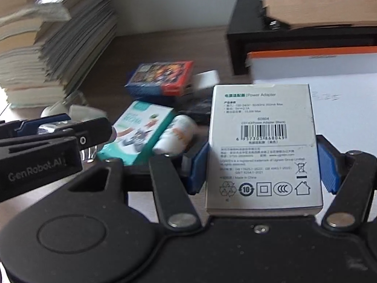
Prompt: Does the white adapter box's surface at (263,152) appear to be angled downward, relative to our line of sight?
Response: No

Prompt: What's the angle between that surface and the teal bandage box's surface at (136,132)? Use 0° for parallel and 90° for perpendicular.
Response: 16°

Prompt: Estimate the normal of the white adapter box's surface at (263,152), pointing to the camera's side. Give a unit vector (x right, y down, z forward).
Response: [-0.24, -0.41, -0.88]

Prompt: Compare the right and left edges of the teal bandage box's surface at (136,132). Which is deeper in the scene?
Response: The left edge

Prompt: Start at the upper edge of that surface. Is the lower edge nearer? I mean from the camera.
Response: Yes

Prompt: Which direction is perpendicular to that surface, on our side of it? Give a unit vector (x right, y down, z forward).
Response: [-0.25, -0.65, -0.72]

